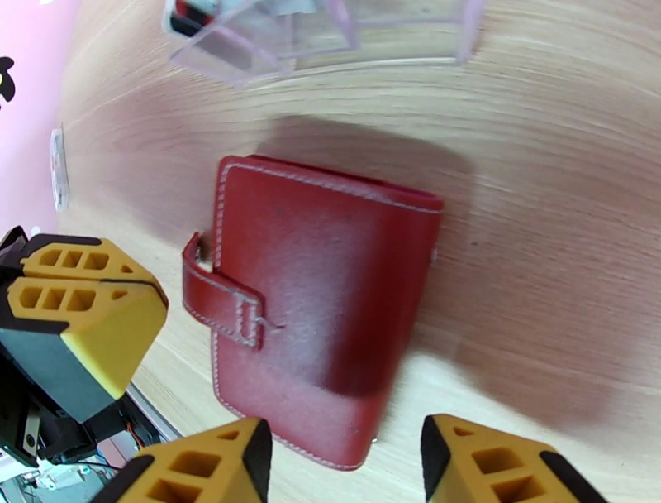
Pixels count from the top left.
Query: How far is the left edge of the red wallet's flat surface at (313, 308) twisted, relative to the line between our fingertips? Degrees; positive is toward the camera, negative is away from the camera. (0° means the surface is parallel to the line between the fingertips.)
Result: -27
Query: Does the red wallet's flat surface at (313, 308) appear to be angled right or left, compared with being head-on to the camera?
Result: left
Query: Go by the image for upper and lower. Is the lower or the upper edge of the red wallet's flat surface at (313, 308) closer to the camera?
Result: upper
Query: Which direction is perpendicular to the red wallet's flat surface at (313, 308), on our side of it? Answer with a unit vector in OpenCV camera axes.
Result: x=-0.48, y=0.20, z=-0.85
